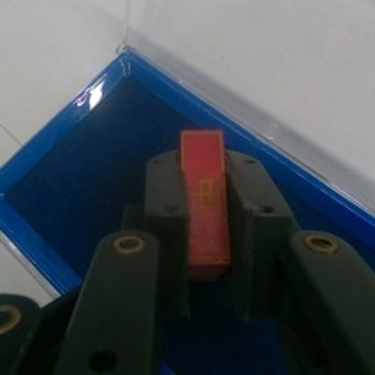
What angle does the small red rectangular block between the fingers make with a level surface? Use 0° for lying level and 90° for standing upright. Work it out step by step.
Ends: lower <210, 280>; upper <201, 130>
Axis, upper to lower (right, down, forward): [0.04, 0.94, -0.35]
Up: [-0.06, -0.34, -0.94]
Result: 1°.
